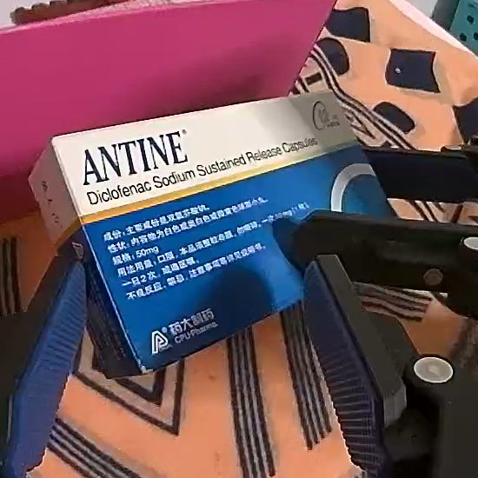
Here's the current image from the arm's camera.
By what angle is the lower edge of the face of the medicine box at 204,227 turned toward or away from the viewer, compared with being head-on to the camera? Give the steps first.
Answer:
Normal (right, down, forward): (0.50, -0.28, -0.82)
Result: toward by 19°
